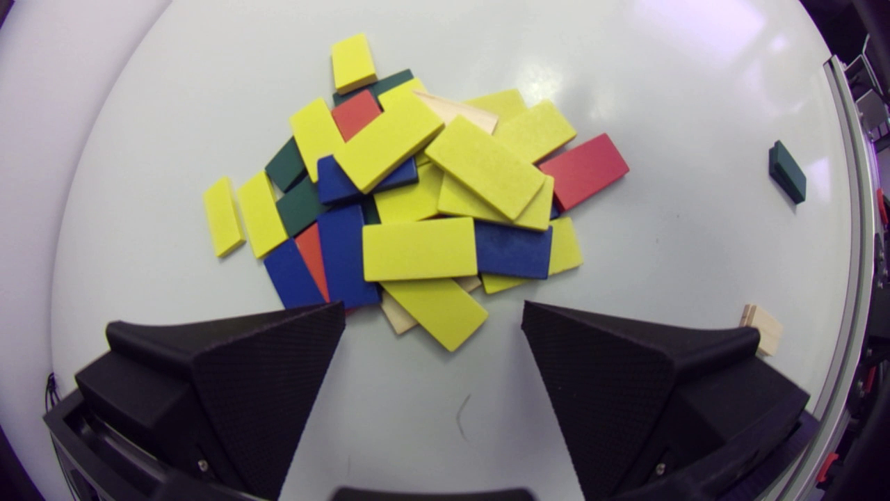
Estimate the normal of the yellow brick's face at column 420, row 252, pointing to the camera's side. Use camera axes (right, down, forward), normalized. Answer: x=-0.10, y=-0.11, z=-0.99
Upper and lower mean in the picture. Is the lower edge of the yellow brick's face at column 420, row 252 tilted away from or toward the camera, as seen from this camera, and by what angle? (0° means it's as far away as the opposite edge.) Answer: 6° toward the camera
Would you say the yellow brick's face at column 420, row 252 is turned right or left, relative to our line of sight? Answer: Left
